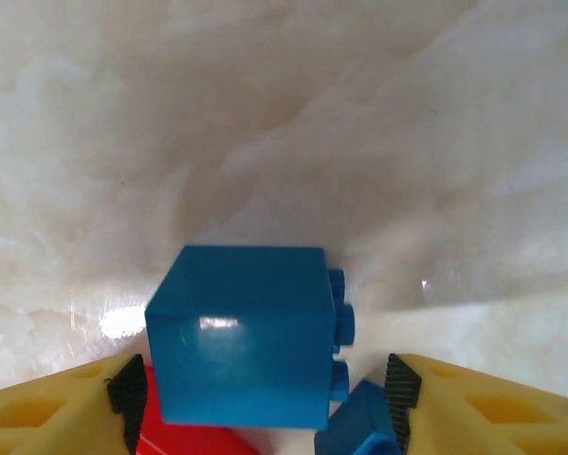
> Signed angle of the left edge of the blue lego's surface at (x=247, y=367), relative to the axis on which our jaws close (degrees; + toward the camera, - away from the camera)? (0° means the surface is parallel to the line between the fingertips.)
-3
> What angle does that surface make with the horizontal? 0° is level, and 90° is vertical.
2 degrees
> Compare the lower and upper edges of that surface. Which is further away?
the lower edge
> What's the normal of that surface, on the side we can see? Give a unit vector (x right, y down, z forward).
(0.00, 0.34, -0.94)
